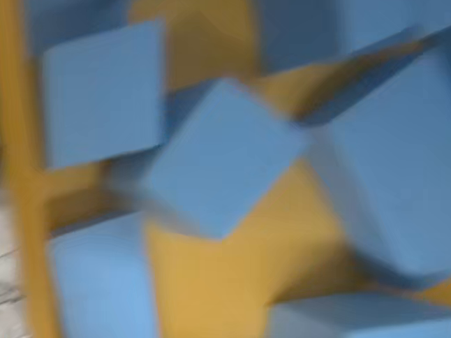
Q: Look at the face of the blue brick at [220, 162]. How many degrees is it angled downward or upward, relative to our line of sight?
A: down by 4 degrees
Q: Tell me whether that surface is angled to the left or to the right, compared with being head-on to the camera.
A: right
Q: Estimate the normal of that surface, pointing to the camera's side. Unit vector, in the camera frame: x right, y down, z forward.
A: [0.53, 0.07, -0.84]
